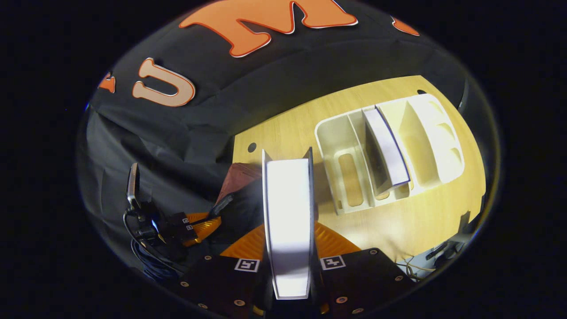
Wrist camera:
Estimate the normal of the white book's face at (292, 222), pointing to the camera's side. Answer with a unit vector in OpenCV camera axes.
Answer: x=-0.04, y=-0.24, z=-0.97
